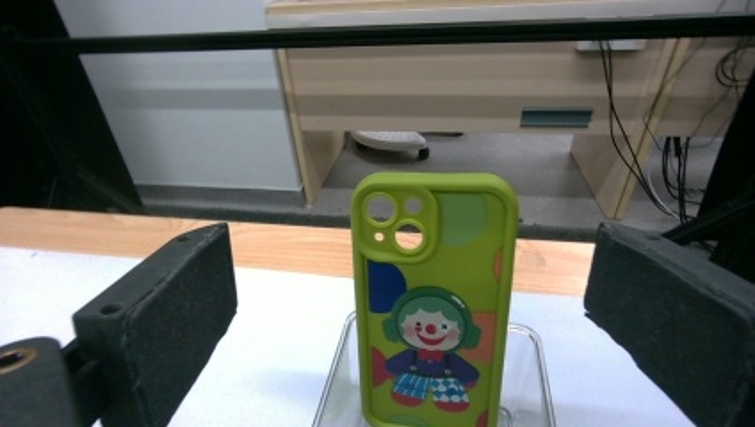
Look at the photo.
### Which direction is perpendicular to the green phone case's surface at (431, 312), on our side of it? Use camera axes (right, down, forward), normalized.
x=-0.19, y=0.33, z=-0.92

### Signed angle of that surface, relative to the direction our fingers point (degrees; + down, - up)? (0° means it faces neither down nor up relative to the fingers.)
3

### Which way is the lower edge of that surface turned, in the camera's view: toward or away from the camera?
Away.

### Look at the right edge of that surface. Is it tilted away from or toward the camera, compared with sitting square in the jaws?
Toward.

